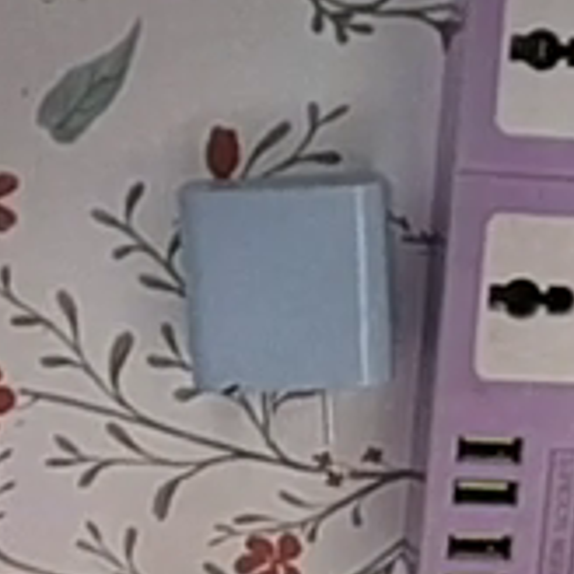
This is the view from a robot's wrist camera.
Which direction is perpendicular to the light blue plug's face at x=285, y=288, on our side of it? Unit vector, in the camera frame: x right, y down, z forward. (-0.06, 0.17, -0.98)
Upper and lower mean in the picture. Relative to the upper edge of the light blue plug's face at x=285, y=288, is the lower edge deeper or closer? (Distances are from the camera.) Deeper.
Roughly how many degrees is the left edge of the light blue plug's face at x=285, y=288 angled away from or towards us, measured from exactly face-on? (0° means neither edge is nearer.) 4 degrees away.
